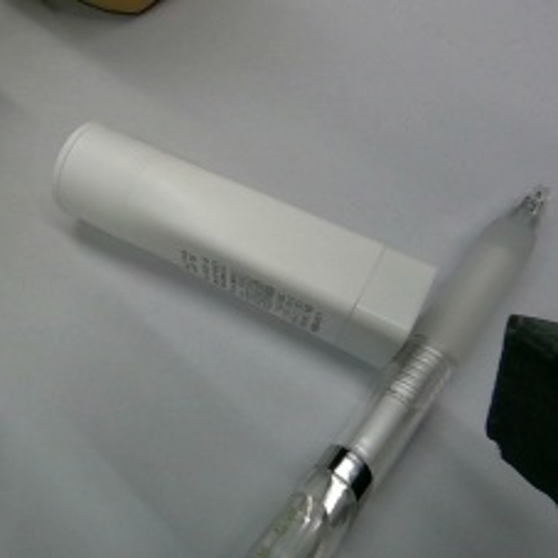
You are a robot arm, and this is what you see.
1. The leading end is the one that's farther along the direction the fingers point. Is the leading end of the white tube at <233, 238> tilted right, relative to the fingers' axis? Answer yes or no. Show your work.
Ends: left <59, 156>; right <413, 323>
Axis, right to left (right, down, forward): x=-0.89, y=-0.44, z=0.12
Fingers: x=-0.18, y=-0.27, z=0.95
Result: no
